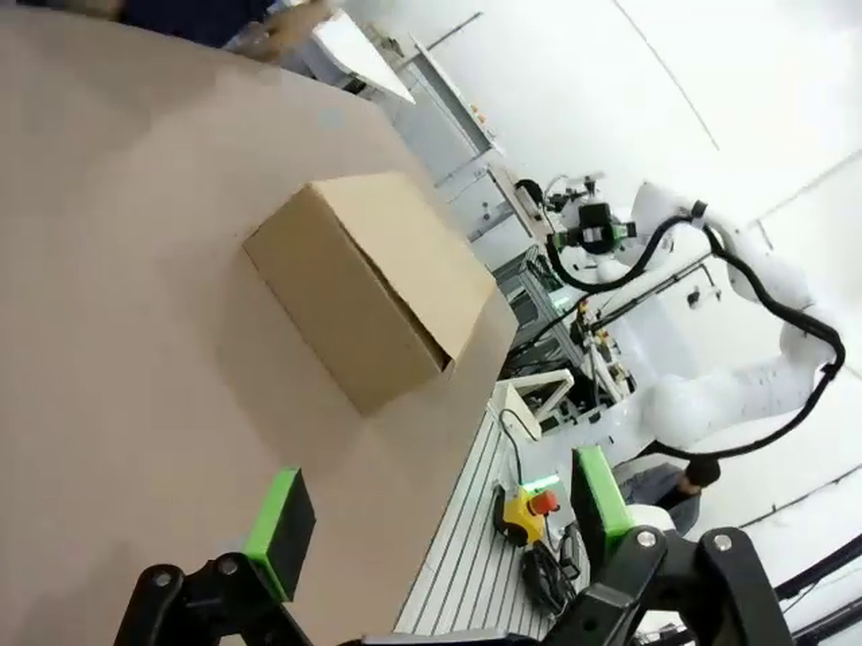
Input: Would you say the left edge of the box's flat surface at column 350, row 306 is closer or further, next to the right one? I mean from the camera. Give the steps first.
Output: Normal (right, down, forward): (-0.26, 0.27, -0.93)
Result: further
